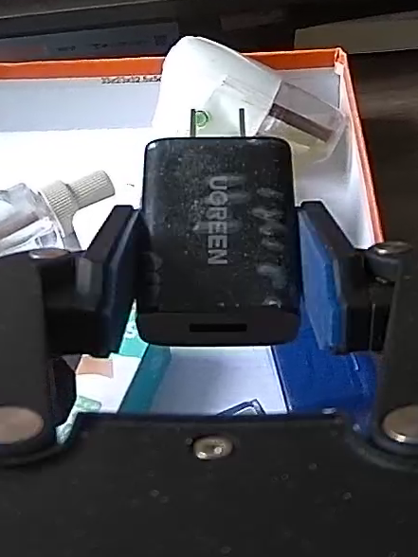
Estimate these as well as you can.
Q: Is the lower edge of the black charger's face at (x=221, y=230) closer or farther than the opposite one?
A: closer
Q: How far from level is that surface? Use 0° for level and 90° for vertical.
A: 11 degrees
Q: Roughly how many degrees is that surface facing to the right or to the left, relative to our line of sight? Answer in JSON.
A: {"direction": "left", "degrees": 2}
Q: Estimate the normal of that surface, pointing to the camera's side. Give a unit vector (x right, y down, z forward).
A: [-0.05, -0.45, -0.89]
